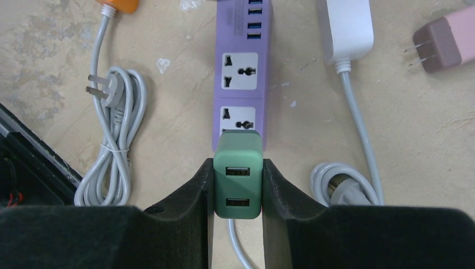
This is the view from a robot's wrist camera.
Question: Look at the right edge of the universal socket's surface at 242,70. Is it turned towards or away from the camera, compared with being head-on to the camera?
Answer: towards

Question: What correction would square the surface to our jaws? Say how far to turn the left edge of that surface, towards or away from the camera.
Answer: turn it towards the camera by 12°

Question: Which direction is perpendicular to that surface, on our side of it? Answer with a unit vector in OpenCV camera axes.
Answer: (-0.22, 0.06, -0.97)

